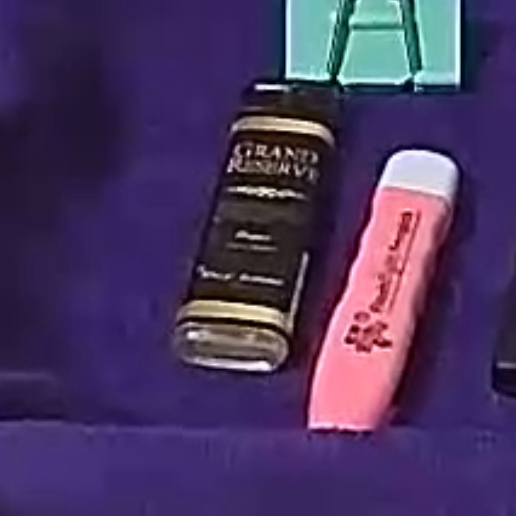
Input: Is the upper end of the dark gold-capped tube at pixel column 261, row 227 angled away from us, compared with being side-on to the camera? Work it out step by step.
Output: Ends: upper column 298, row 80; lower column 225, row 374
Axis, lower to upper (right, down, forward): x=0.17, y=-0.72, z=0.67
Result: yes
